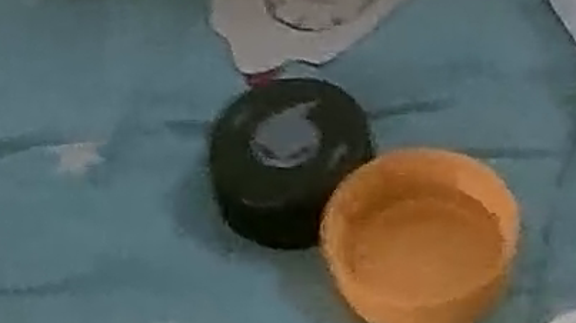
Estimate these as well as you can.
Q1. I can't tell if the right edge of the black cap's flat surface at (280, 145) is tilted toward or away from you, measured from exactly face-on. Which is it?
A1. Toward

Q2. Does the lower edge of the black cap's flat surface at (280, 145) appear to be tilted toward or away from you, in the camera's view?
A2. Toward

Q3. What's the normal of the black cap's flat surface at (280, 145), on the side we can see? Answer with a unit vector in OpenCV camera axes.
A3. x=-0.15, y=-0.62, z=-0.77

